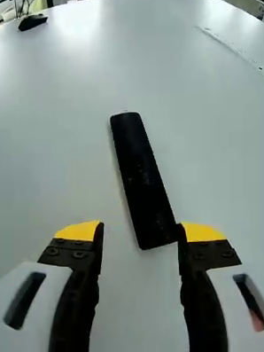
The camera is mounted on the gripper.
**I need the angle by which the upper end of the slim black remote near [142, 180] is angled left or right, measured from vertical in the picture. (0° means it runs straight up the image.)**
14 deg left

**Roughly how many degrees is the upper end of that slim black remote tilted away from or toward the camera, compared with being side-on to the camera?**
24 deg away

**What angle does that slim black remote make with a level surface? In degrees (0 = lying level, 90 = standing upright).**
0 deg

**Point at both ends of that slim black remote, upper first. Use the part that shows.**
[125, 112] and [159, 246]

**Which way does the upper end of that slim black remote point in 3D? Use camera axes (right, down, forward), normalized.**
x=-0.20, y=-0.90, z=0.38

